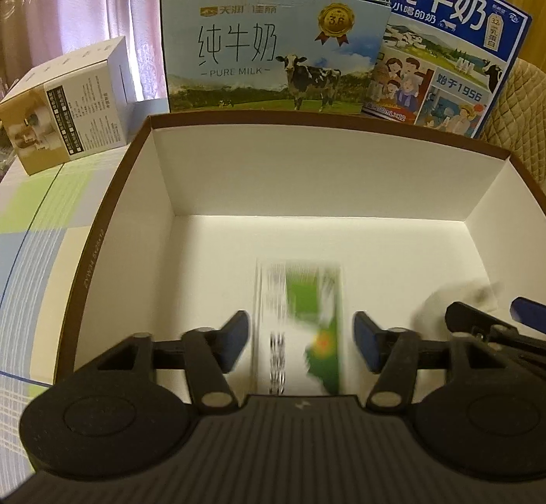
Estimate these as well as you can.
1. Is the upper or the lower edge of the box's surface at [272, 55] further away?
lower
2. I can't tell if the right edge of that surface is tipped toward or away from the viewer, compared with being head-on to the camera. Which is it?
away
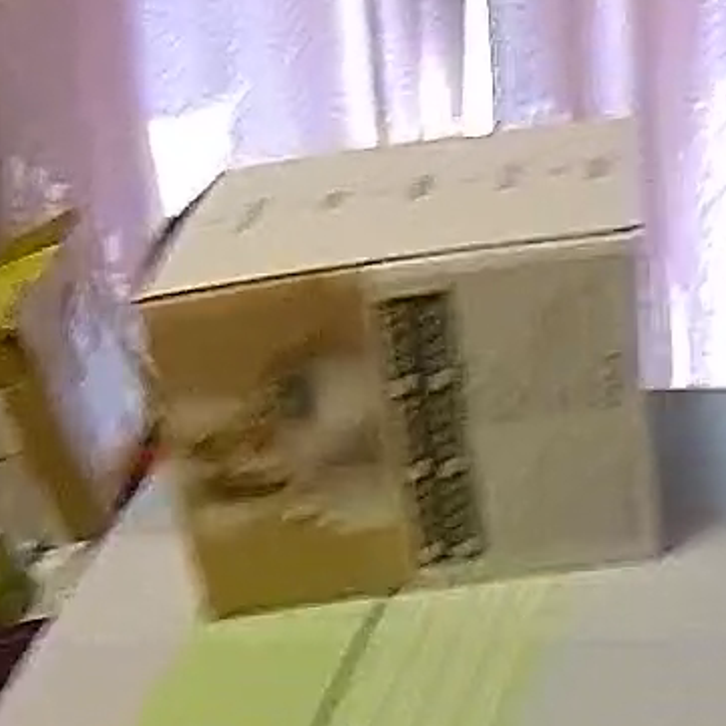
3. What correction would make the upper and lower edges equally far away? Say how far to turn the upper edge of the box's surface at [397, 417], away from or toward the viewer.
turn it 27 deg away from the viewer
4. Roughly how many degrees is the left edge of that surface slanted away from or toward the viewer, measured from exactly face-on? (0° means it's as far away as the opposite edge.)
5 deg away
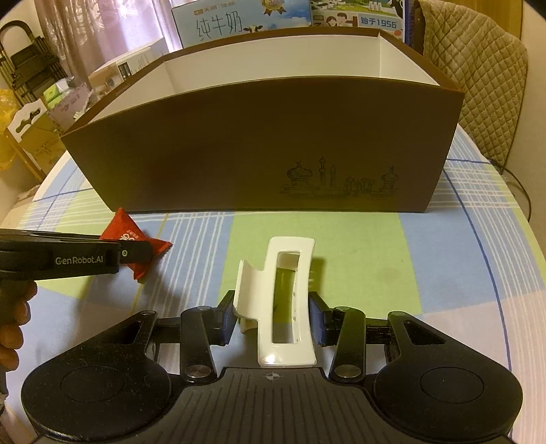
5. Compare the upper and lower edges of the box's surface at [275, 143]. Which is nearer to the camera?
upper
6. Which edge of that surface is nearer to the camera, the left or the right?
right
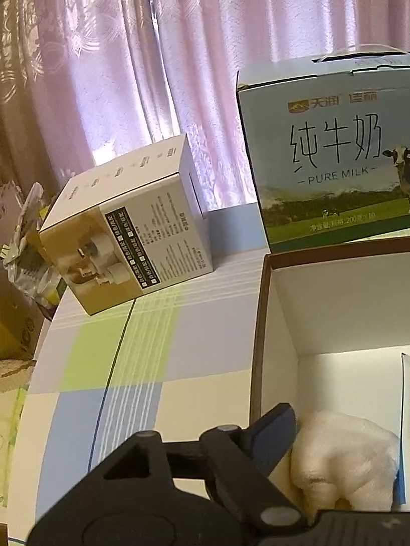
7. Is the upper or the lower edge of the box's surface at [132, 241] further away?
lower
